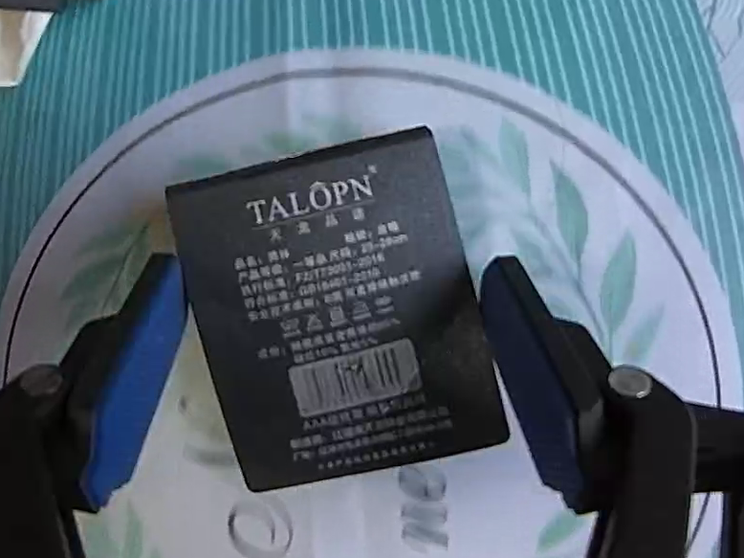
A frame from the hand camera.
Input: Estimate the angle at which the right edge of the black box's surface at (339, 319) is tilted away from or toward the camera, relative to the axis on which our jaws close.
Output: 0 deg
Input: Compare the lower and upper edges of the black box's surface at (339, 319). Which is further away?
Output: Lower
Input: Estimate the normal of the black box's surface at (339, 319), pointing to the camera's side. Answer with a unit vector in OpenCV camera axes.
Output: (0.06, 0.08, -1.00)
